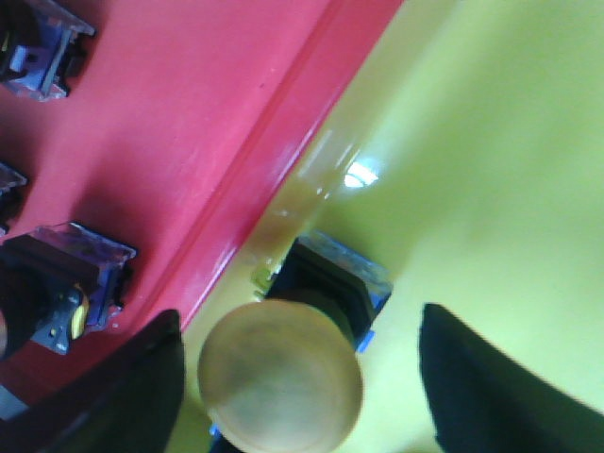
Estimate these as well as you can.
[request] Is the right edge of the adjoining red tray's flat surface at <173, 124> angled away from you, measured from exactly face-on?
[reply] no
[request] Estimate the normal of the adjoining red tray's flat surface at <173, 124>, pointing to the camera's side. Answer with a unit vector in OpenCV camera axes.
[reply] [-0.22, 0.21, -0.95]
